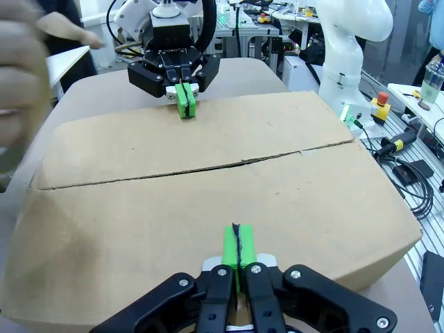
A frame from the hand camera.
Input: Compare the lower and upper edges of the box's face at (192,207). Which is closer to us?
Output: Lower
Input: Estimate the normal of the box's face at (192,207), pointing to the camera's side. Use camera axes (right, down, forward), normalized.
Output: [-0.01, -0.72, -0.69]
